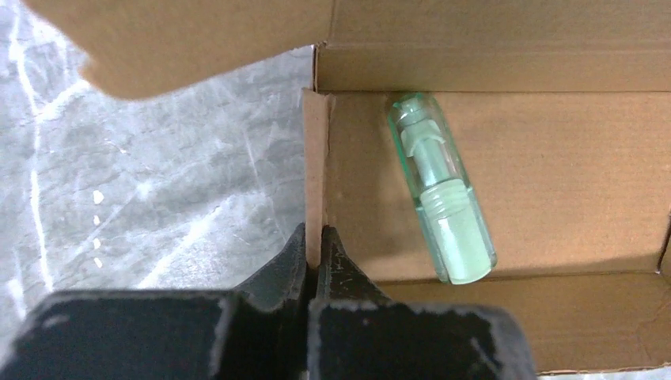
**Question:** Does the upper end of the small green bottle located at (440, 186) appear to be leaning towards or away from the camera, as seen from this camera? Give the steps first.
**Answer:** Ends: upper (407, 95); lower (474, 281)
Axis, lower to upper (right, down, forward): (-0.37, -0.92, -0.12)
Result: Towards

